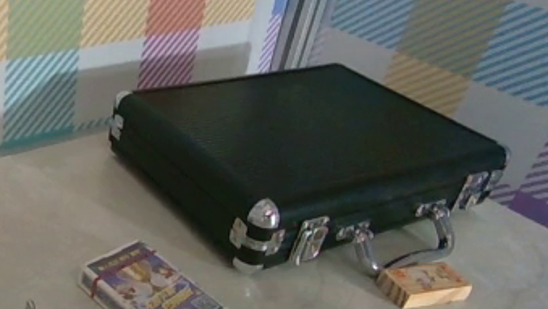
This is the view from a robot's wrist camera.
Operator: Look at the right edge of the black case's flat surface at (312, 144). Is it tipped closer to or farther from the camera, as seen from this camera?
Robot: farther
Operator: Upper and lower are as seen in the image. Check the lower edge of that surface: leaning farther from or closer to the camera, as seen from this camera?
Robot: closer
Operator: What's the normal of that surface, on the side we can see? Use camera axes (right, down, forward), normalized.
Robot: (0.27, -0.85, -0.45)
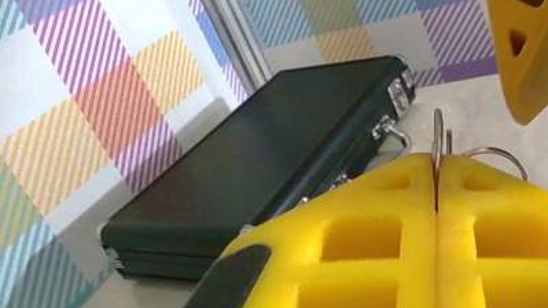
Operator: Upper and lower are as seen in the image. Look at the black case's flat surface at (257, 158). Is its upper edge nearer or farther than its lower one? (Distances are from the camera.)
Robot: farther
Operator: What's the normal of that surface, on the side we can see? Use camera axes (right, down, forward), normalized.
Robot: (-0.41, -0.81, -0.43)
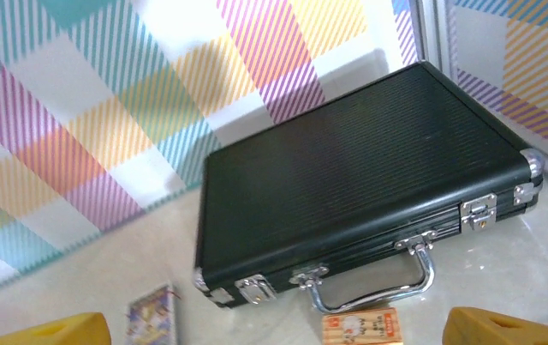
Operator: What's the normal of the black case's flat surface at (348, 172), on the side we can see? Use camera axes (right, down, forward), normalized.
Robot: (-0.39, -0.70, -0.60)
